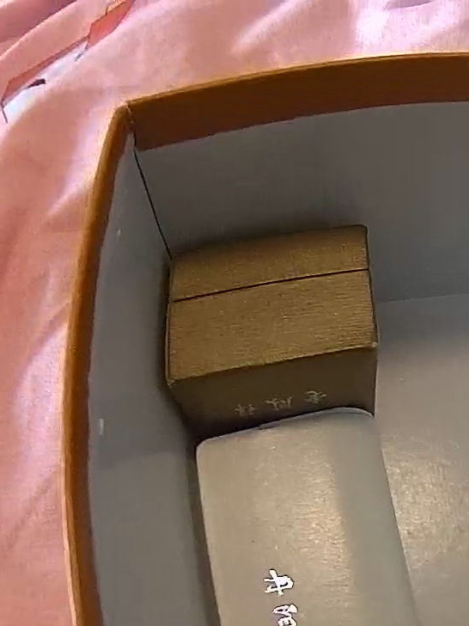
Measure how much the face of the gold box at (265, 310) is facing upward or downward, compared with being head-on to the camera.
up by 31 degrees
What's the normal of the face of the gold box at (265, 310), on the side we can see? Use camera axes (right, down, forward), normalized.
x=-0.16, y=-0.51, z=-0.85
